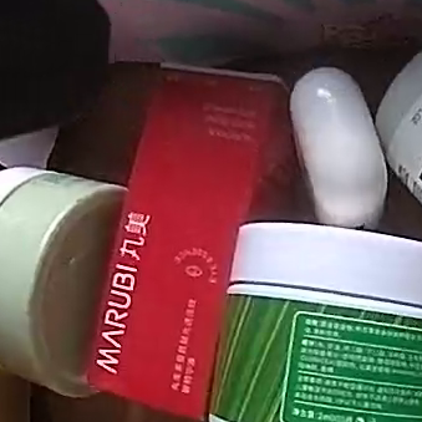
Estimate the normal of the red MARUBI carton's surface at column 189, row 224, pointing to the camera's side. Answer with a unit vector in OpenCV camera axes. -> (-0.40, -0.17, -0.90)
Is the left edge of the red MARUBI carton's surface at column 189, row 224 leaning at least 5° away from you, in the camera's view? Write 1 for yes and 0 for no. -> 1
